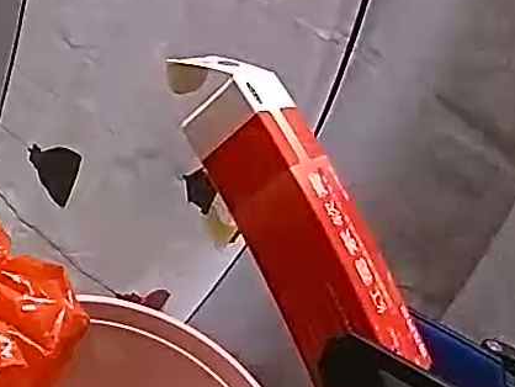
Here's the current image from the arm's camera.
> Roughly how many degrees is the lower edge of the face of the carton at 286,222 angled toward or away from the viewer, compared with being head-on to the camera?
8° away from the viewer
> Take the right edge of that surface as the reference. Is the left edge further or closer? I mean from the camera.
Further
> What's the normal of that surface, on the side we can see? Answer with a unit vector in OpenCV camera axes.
[-0.36, 0.10, -0.93]
